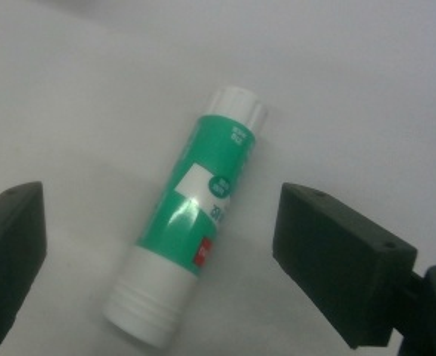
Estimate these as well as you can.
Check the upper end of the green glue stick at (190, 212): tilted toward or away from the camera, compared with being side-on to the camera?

Away from the camera

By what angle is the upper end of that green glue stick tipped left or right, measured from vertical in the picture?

24 degrees right

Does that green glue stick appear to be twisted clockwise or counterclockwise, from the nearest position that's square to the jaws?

Clockwise

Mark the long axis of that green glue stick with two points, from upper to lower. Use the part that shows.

(245, 89) and (133, 336)

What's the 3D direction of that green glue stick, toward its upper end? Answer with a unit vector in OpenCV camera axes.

[0.37, -0.87, 0.34]

